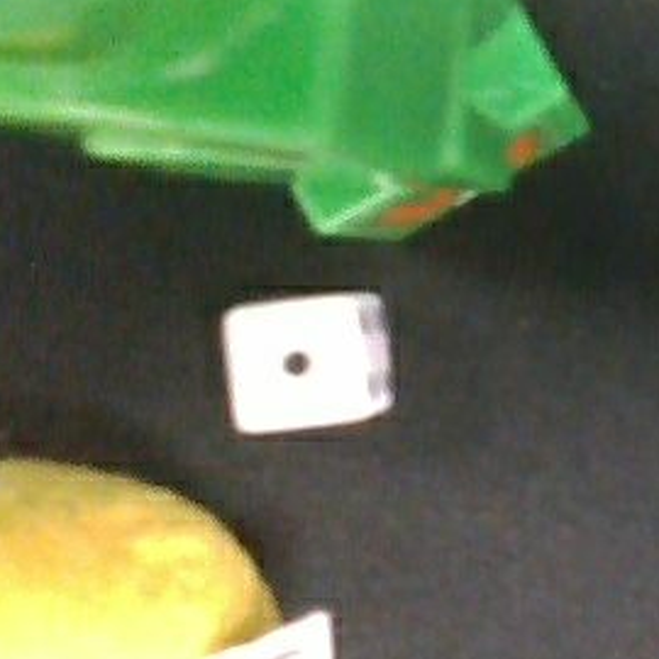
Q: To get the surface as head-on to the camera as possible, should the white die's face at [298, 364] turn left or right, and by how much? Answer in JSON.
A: {"turn": "right", "degrees": 16}
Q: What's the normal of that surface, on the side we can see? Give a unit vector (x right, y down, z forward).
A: [-0.27, 0.00, -0.96]
